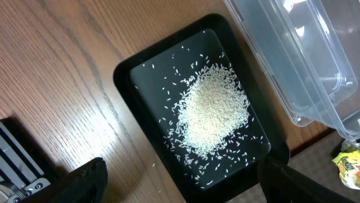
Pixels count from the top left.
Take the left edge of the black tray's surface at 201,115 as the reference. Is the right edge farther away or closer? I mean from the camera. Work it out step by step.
Normal (right, down, forward): [0.08, 0.11, -0.99]
Result: farther away

